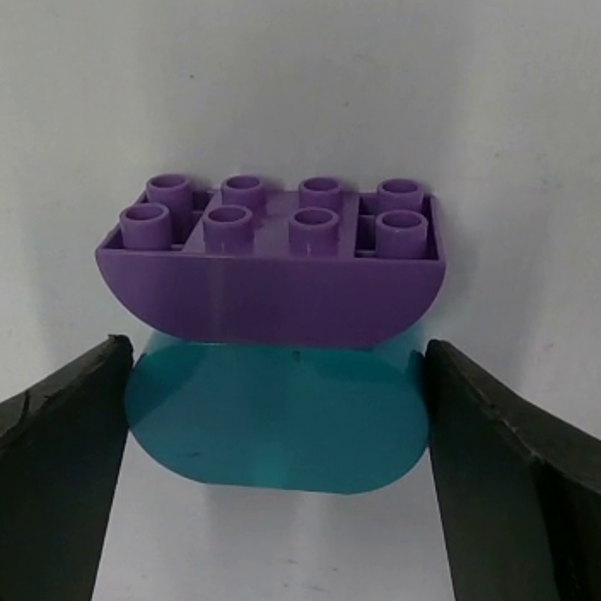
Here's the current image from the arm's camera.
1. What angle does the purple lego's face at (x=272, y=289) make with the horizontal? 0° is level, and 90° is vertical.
1 degree.
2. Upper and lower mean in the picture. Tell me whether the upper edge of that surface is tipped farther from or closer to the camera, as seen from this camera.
Closer.
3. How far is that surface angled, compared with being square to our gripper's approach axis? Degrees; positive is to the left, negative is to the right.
6
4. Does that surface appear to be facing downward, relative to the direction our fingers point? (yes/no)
No.
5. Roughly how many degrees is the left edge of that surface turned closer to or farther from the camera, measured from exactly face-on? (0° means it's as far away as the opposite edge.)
10 degrees farther.
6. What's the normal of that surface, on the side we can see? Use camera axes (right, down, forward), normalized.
[-0.11, 0.51, -0.85]
